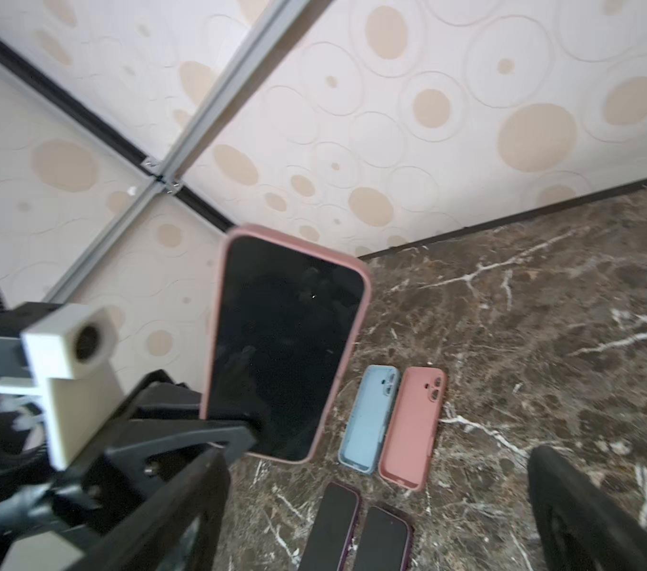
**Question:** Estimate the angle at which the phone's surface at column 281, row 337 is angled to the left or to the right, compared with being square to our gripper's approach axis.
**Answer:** 1° to the left

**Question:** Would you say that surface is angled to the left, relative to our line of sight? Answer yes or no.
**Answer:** yes

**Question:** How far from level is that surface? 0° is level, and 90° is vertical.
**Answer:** 76°

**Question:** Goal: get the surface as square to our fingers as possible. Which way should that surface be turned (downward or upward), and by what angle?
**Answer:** turn it 1° upward

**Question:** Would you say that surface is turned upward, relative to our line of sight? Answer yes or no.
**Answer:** no

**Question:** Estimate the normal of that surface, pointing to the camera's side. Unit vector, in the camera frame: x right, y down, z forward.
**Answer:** (-0.15, 0.48, -0.86)

